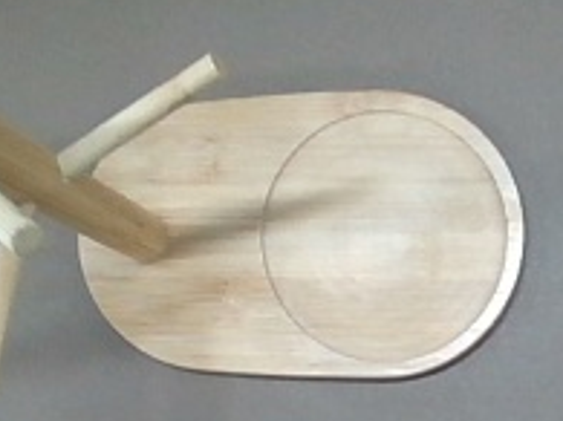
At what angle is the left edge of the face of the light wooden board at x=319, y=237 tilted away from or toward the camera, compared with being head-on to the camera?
13° away from the camera
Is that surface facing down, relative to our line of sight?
no
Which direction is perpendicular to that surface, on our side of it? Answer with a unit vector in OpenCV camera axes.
(-0.26, -0.16, -0.95)
